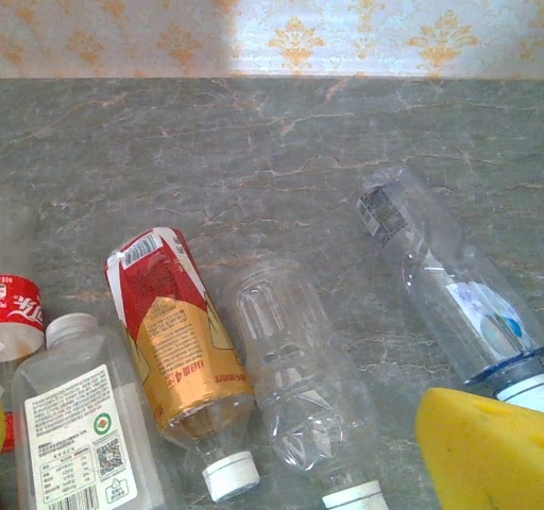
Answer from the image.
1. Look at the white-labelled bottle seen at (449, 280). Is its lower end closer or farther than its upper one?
Closer
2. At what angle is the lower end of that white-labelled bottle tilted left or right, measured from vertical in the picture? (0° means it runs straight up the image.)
Right by 35 deg
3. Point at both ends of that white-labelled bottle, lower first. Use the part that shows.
(541, 411) and (374, 173)
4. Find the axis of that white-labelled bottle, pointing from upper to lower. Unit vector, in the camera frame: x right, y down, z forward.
(0.36, 0.80, -0.48)
